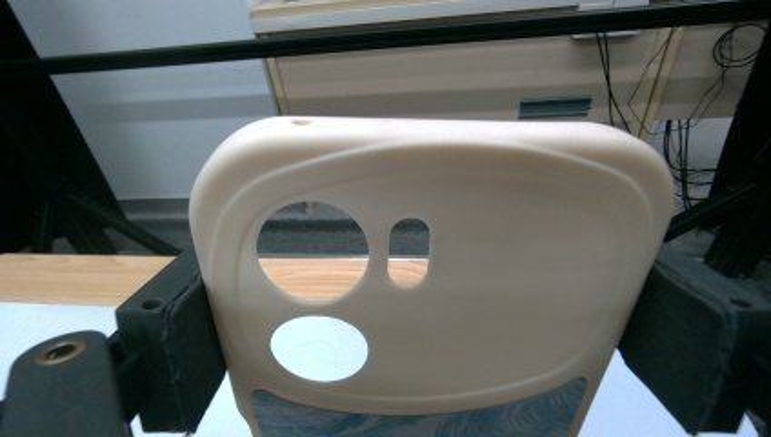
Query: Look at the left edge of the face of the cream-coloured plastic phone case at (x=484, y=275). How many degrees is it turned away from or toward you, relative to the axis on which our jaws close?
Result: 0°
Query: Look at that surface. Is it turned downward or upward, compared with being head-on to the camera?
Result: Down
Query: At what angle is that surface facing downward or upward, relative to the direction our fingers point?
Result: Down by 4°
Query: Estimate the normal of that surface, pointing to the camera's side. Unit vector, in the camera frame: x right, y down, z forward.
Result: (0.01, 0.38, -0.92)
